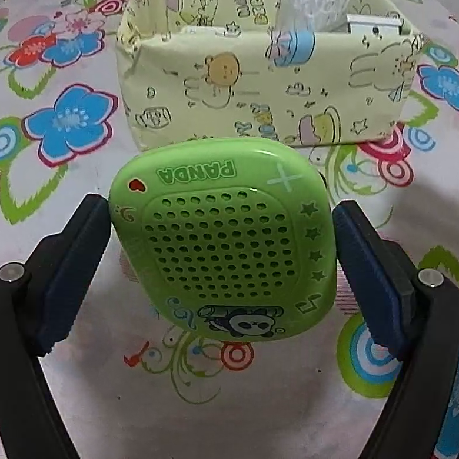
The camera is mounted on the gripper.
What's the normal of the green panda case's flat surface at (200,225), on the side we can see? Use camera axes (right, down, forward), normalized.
(-0.15, 0.58, -0.80)
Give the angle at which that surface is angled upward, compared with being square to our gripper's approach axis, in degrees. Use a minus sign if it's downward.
-2
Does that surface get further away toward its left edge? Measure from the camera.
yes
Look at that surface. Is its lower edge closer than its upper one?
no
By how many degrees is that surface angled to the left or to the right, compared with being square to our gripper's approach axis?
left by 11 degrees
